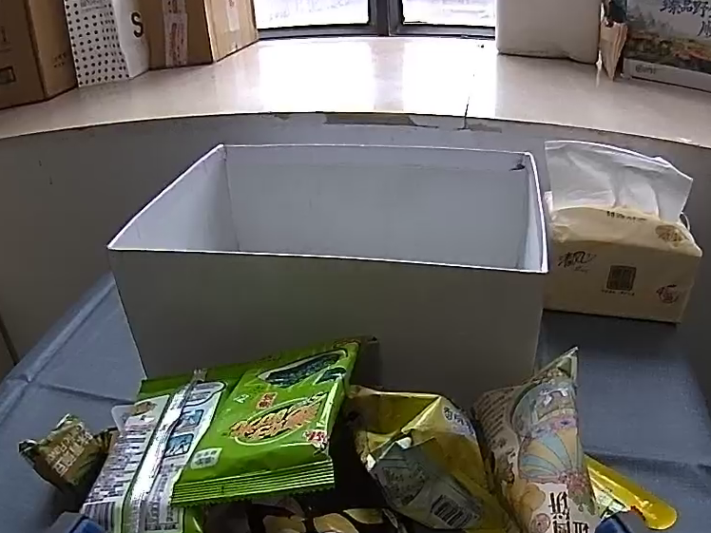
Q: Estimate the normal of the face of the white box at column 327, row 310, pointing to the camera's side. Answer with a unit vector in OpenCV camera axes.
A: x=-0.21, y=0.51, z=-0.83
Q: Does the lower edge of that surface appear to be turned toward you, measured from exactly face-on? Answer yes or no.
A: No
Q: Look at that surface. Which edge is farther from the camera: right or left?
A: Left
